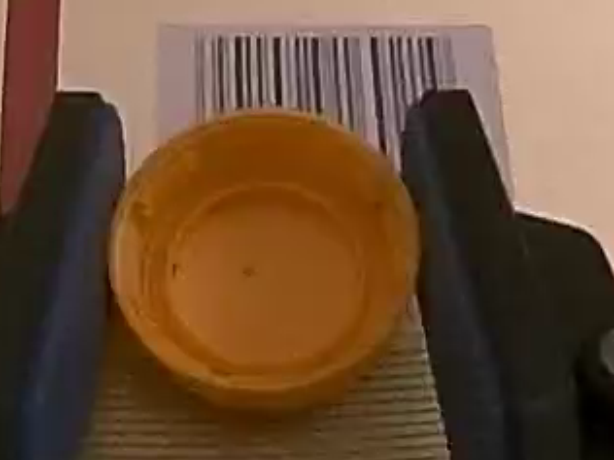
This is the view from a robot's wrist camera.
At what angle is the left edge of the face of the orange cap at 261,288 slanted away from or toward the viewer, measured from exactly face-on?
5 deg toward the viewer
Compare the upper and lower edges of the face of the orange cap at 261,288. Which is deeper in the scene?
The upper edge
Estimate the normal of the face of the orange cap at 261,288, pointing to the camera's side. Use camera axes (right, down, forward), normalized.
[0.11, -0.22, -0.97]
